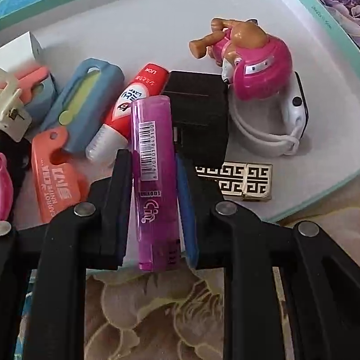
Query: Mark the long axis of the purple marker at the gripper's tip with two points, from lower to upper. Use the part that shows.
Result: (x=161, y=270) and (x=148, y=96)
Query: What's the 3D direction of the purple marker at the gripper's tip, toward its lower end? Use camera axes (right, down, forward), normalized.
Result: (0.09, 1.00, 0.04)
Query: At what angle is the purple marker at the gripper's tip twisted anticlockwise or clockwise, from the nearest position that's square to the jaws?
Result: Anticlockwise by 5 degrees
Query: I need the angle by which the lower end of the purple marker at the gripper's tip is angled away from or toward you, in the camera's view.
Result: Away from me by 3 degrees
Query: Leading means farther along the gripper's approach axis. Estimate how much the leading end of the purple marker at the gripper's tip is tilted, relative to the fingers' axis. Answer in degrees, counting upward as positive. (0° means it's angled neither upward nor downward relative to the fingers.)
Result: 57
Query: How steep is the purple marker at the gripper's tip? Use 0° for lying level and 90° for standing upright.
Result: 15 degrees
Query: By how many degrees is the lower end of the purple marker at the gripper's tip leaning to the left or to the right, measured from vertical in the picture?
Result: To the right by 4 degrees
